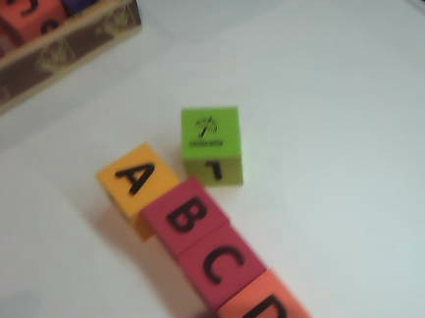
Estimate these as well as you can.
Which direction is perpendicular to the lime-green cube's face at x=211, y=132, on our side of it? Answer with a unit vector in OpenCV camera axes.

x=-0.10, y=-0.53, z=-0.84

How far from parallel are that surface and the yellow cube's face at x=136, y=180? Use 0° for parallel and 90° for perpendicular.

1 degree

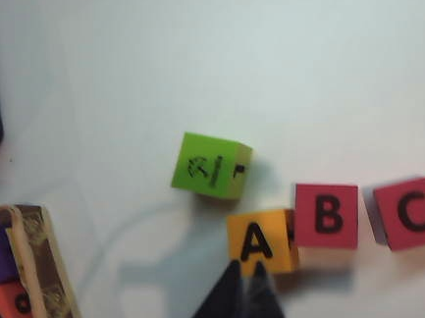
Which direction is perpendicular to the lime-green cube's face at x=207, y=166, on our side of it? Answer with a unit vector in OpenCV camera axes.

x=-0.33, y=-0.10, z=-0.94

